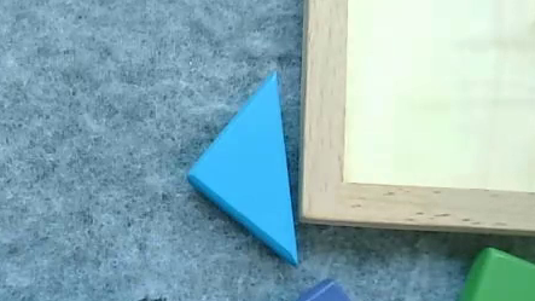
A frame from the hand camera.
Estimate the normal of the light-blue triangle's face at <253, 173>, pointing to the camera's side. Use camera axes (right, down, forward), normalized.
(0.06, -0.28, -0.96)
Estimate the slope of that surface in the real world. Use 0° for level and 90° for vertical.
1°
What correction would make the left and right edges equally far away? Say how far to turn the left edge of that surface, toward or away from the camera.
turn it away from the camera by 2°
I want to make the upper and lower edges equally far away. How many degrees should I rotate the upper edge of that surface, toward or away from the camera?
turn it toward the camera by 14°
